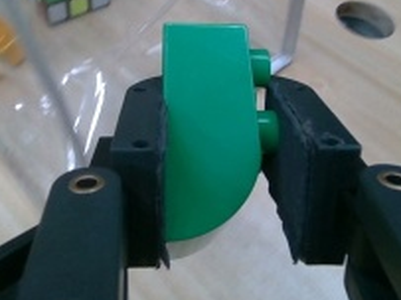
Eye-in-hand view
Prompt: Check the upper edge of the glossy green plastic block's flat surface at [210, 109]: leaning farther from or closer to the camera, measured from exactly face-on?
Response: farther from the camera

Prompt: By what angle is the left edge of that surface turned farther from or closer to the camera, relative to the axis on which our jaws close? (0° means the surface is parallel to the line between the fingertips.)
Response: closer to the camera by 3 degrees

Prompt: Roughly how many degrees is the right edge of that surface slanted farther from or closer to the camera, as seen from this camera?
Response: farther from the camera by 7 degrees

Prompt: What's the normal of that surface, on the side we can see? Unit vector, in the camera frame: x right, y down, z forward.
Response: [0.10, -0.34, -0.93]

